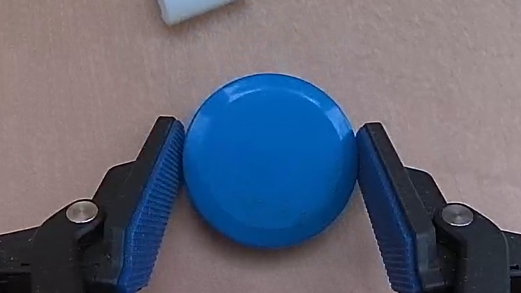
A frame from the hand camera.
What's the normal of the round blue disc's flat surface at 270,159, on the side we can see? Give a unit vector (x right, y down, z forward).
x=0.09, y=-0.07, z=-0.99

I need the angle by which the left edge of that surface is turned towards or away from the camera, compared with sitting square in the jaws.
6° towards the camera.

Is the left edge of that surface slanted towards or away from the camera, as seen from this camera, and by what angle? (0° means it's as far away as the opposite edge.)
7° towards the camera.

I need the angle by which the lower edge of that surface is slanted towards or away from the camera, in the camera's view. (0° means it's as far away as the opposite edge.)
2° towards the camera.

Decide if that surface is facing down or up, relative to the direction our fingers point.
Up.

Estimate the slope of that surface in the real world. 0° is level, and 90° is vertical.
3°.

